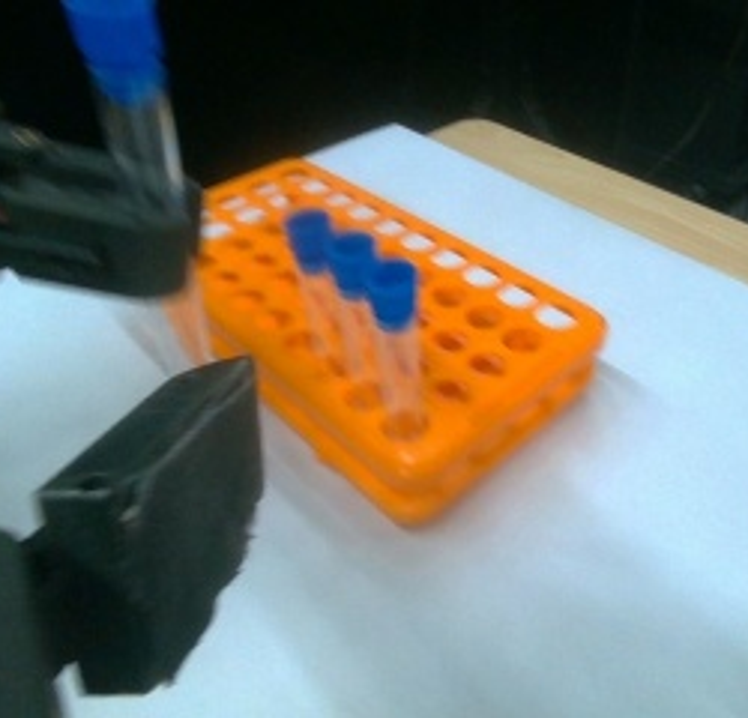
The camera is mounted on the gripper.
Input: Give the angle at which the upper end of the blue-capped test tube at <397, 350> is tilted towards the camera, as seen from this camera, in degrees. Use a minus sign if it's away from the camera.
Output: 47
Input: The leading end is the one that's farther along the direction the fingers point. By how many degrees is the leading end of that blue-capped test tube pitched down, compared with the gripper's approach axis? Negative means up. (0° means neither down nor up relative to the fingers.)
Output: 60
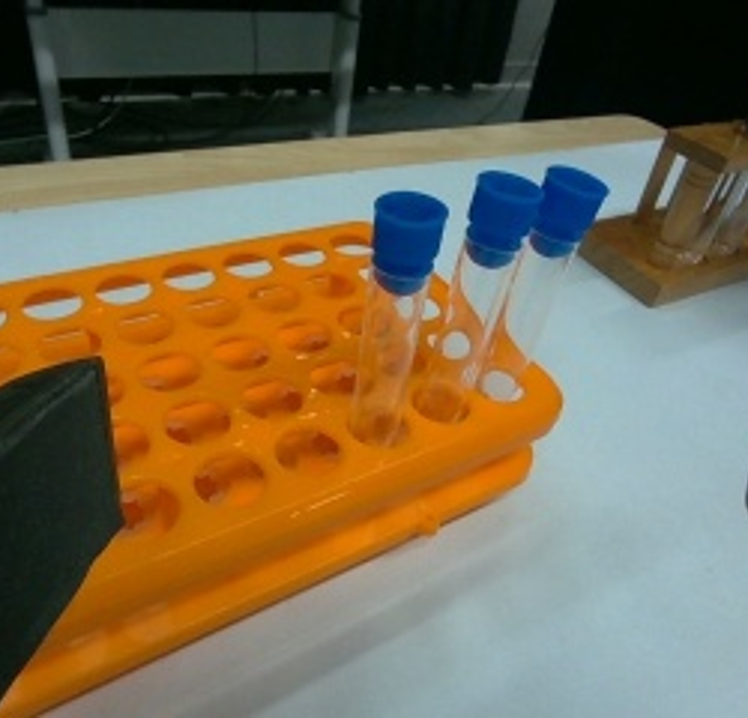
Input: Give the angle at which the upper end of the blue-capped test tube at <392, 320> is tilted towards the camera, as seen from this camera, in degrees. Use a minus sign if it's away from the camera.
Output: 40
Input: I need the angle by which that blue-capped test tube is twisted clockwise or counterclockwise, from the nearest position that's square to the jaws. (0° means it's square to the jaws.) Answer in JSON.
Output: {"direction": "clockwise", "degrees": 7}
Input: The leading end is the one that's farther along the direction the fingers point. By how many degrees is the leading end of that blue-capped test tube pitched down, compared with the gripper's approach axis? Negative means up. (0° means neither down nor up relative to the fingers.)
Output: 66
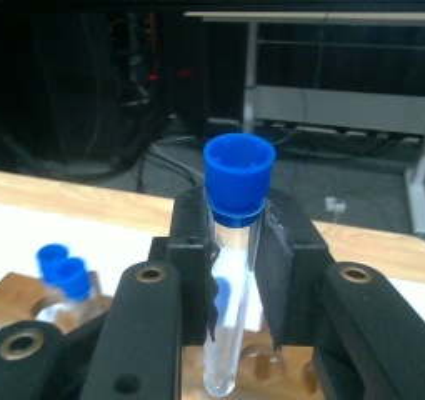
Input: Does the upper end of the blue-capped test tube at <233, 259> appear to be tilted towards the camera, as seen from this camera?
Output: yep
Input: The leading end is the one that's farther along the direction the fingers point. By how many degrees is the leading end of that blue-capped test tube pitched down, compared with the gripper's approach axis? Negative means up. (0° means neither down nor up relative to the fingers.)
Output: 72
